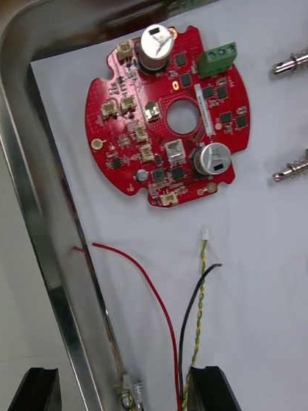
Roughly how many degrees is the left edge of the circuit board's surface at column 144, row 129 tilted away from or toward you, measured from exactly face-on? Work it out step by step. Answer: Normal (right, down, forward): [0.12, 0.06, -0.99]
Result: toward by 5 deg
